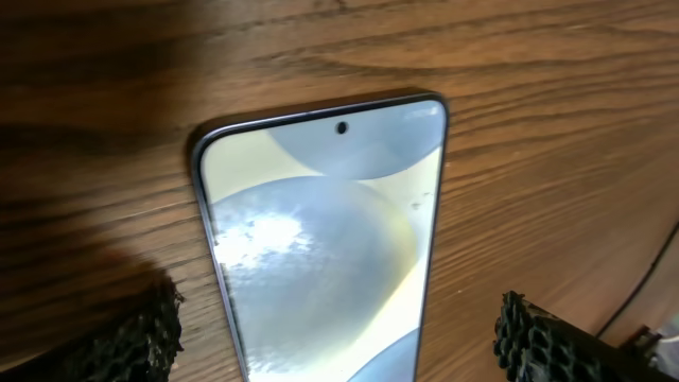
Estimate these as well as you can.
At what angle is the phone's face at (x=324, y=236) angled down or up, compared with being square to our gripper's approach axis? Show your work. Normal (right, down, forward): x=0.47, y=0.40, z=-0.78
Fingers: x=0.01, y=-0.44, z=0.90
Result: 1° down.
